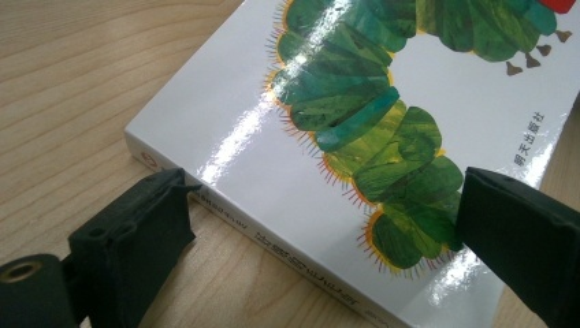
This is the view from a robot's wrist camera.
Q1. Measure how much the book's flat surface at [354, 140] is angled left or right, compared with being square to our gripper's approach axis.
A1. Right by 11 degrees.

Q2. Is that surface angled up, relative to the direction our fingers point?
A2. Yes.

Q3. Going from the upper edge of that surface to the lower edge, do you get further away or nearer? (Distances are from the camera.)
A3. Nearer.

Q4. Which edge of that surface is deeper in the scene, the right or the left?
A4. Right.

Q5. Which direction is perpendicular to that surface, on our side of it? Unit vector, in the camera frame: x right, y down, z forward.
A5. [0.16, -0.33, -0.93]

